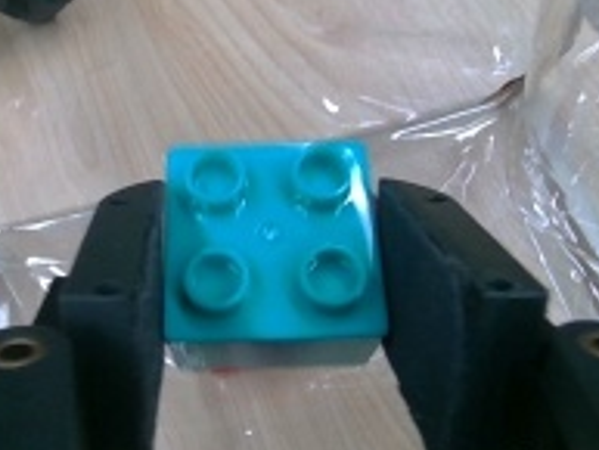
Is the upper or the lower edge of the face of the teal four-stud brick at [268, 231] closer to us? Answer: the lower edge
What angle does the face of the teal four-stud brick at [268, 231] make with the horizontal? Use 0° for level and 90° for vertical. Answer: 7 deg
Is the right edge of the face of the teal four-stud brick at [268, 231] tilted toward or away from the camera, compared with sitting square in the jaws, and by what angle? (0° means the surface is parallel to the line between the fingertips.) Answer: toward the camera by 2 deg
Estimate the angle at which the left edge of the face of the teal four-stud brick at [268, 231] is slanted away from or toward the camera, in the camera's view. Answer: toward the camera by 2 deg
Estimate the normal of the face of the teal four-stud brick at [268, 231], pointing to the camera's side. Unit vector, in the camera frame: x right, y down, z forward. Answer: (0.08, -0.37, -0.92)
